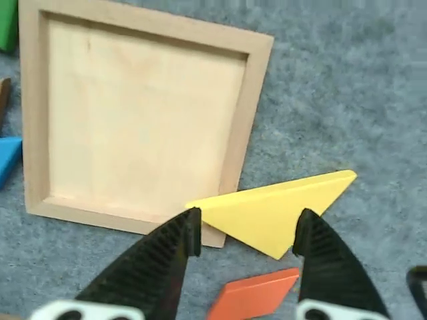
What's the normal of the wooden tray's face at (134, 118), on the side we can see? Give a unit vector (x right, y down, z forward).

x=-0.06, y=0.34, z=-0.94

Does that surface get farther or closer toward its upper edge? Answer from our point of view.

Closer

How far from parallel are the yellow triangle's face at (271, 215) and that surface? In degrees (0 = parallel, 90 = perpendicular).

10°

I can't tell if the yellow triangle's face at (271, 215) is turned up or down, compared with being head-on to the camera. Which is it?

Down

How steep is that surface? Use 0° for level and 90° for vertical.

10°

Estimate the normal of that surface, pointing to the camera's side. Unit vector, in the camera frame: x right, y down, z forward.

x=0.06, y=0.45, z=-0.89

